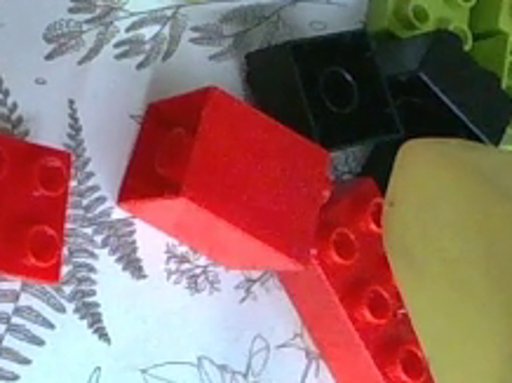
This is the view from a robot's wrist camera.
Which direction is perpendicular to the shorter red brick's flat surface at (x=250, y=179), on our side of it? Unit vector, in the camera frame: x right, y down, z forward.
(0.59, -0.09, -0.80)
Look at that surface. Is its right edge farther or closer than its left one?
Farther.
